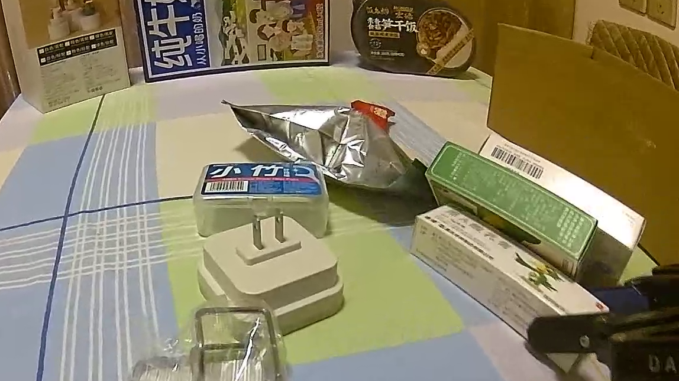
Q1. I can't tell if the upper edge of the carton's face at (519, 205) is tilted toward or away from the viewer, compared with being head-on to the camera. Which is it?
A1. away

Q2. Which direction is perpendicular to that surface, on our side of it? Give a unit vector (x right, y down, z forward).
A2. [-0.29, -0.54, -0.79]

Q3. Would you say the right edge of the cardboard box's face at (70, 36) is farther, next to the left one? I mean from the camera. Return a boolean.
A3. true

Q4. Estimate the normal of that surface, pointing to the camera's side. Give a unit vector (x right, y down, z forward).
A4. [0.71, 0.40, -0.58]

